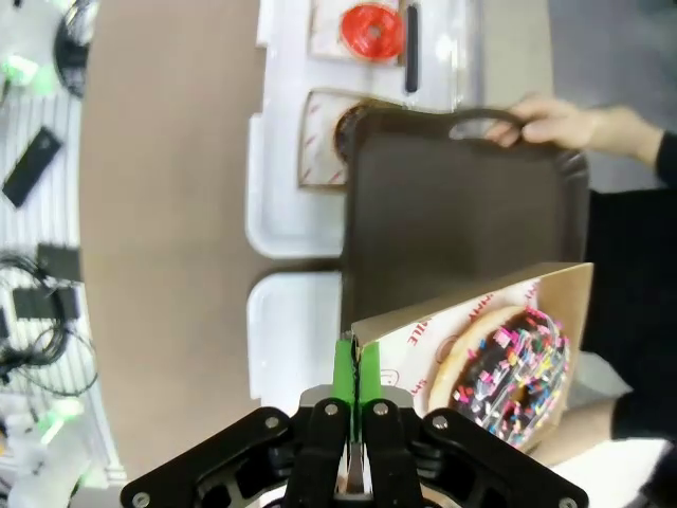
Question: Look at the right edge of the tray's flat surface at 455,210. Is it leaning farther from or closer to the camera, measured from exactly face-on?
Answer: farther

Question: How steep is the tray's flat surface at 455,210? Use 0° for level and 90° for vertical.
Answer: 5°

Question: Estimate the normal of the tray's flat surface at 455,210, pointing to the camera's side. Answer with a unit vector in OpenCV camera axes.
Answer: x=0.28, y=0.14, z=-0.95

